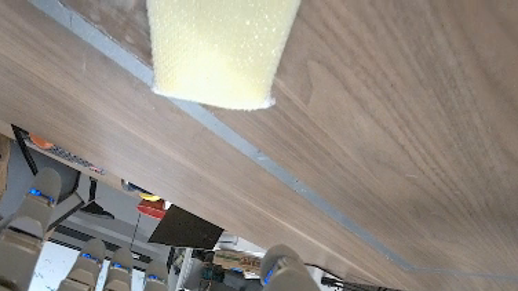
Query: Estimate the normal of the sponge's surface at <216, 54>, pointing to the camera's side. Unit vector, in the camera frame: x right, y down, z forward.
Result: [-0.08, 0.67, -0.74]
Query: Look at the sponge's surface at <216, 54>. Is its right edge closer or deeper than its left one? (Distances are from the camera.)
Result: Closer.
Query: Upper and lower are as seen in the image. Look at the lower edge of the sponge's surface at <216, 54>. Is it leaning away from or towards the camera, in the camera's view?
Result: Away from the camera.
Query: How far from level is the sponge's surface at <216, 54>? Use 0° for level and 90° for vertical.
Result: 21°.
